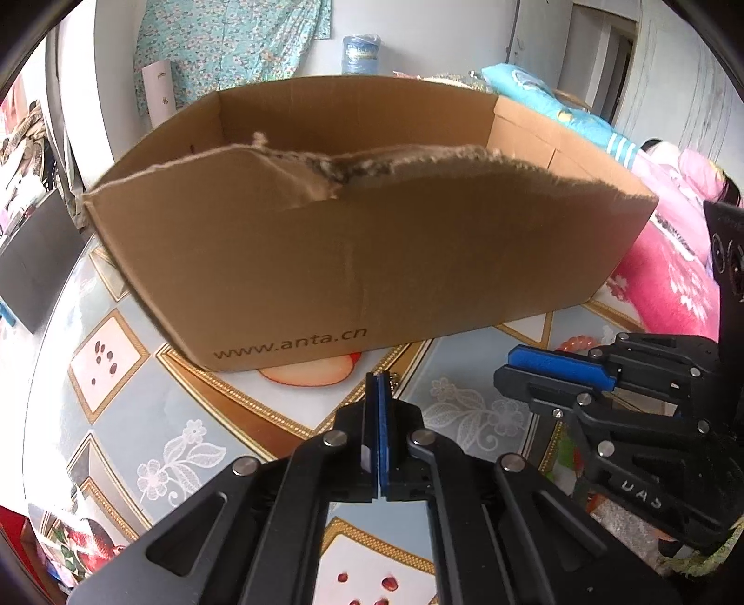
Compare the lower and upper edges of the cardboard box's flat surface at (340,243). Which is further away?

Lower.

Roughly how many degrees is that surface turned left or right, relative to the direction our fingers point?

17 degrees right.

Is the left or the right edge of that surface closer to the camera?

Left.

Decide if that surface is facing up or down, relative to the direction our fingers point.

Down.

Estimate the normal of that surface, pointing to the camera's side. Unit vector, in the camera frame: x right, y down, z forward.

x=0.23, y=0.78, z=-0.59

